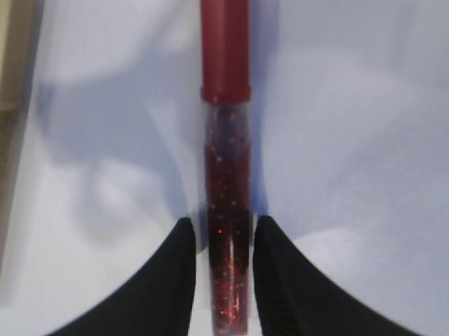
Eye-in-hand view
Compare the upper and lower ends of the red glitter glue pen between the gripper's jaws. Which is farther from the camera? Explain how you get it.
Ends: upper [226, 0]; lower [231, 335]
Axis, lower to upper (right, down, forward): [-0.02, -0.90, -0.44]
Result: Lower.
